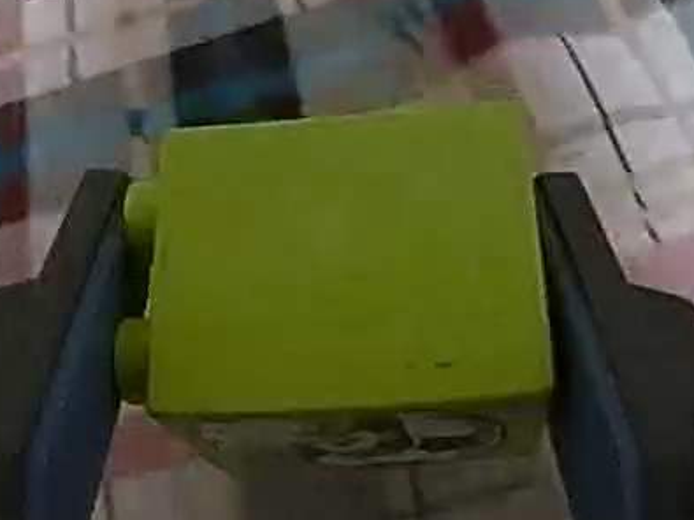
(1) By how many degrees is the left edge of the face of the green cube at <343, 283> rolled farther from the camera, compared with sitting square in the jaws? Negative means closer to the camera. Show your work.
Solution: Normal (right, down, forward): (-0.11, -0.37, -0.92)
Line between the fingertips: (1.00, 0.00, 0.03)
Result: 8
